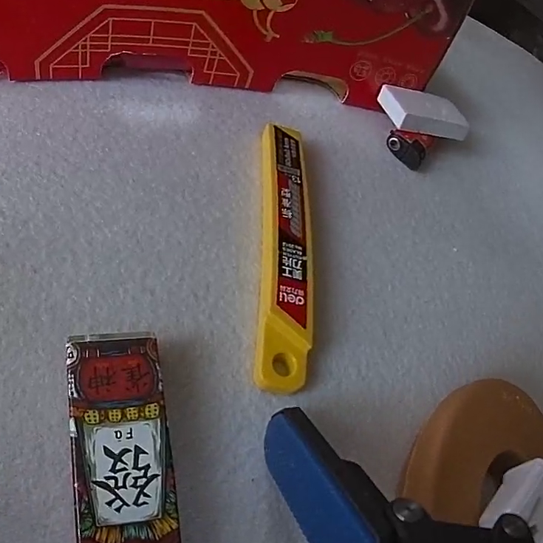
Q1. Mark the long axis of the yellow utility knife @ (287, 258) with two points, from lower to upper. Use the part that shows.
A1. (281, 392) and (280, 124)

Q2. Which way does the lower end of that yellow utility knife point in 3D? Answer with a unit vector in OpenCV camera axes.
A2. [-0.03, 0.85, -0.52]

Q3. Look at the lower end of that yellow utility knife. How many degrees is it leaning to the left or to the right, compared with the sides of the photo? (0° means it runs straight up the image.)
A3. 0 degrees

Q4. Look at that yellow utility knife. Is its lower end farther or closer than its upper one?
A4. closer

